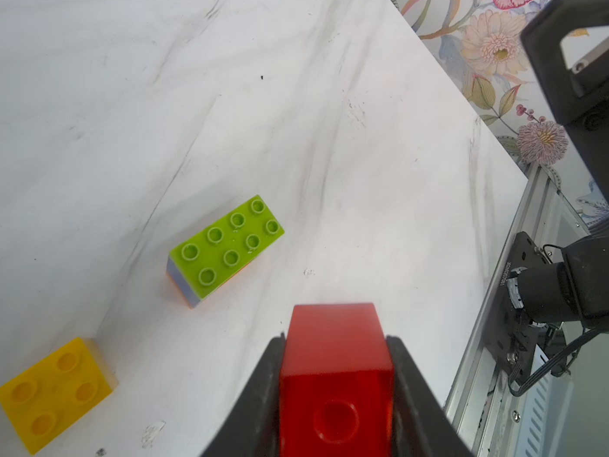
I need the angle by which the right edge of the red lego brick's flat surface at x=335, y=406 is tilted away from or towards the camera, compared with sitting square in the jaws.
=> 9° away
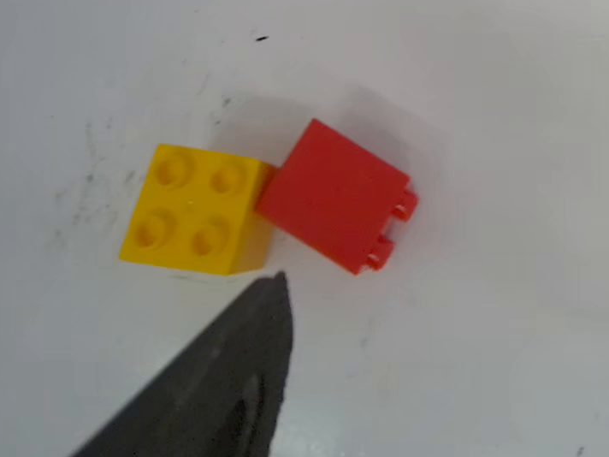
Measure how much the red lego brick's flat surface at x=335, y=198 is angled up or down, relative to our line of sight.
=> 4° up
